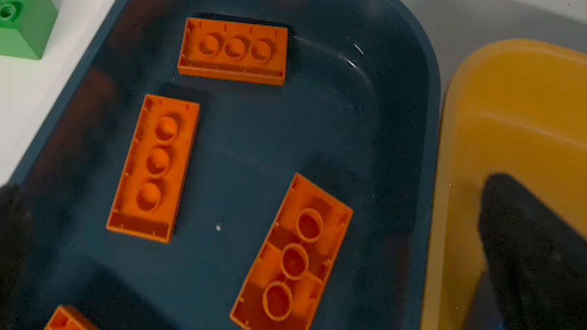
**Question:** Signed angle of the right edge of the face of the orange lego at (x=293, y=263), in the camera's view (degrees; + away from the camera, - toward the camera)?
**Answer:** 5

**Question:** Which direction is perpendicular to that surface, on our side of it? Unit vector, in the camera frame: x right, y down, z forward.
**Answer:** x=0.09, y=-0.26, z=-0.96

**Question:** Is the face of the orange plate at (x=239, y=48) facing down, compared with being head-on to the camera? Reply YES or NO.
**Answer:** NO

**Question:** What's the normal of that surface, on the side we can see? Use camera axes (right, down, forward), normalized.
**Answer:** x=0.09, y=-0.11, z=-0.99

